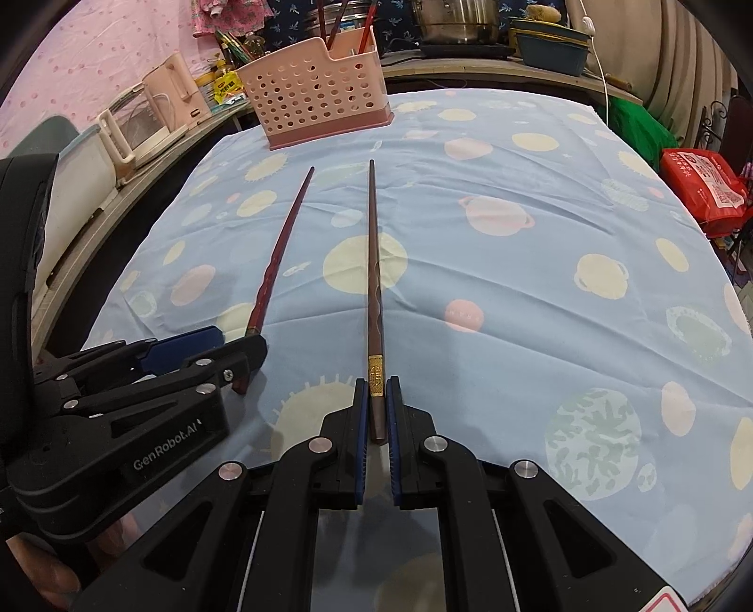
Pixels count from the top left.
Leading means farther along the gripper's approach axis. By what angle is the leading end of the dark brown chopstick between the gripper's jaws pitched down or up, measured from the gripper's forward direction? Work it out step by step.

Ends: upper (371,159); lower (378,444)
Axis, lower to upper (right, down, forward): (-0.02, -0.79, 0.61)
Fingers: (0.00, -0.22, 0.98)
Result: up by 39°

